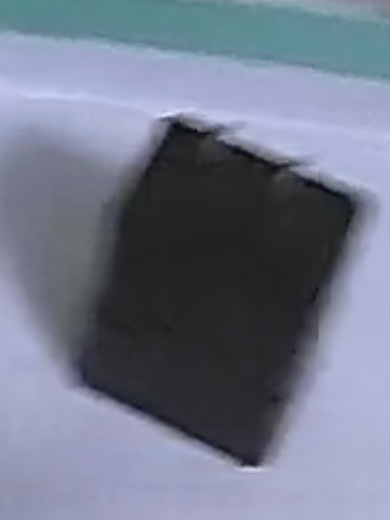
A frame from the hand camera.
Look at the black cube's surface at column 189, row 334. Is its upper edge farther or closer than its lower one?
Closer
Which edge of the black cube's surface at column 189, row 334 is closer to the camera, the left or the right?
Right
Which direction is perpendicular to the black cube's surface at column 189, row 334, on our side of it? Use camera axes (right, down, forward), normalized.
x=-0.38, y=0.69, z=-0.62
